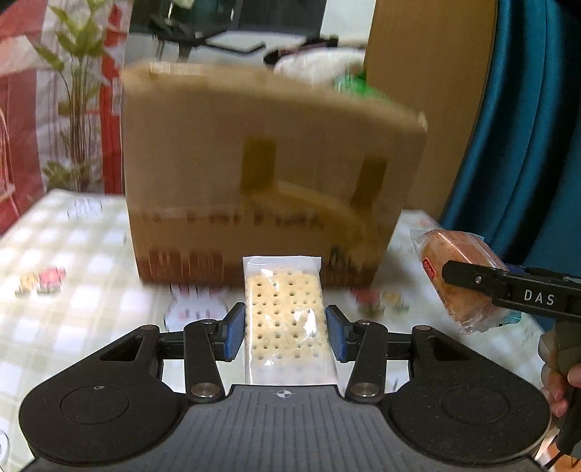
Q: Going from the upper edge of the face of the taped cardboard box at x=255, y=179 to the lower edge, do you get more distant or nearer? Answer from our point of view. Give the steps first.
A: Normal (right, down, forward): x=0.20, y=0.56, z=-0.80
Result: More distant
